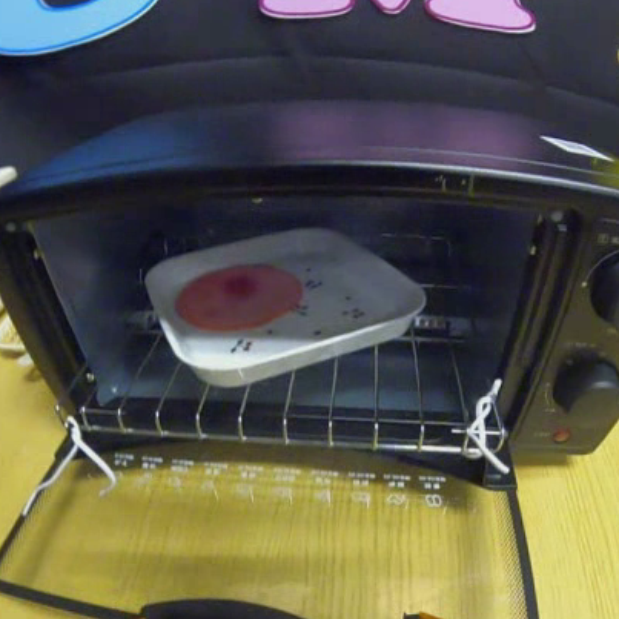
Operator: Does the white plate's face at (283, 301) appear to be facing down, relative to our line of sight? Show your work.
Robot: Normal (right, down, forward): x=-0.03, y=-0.82, z=-0.58
Result: Nope
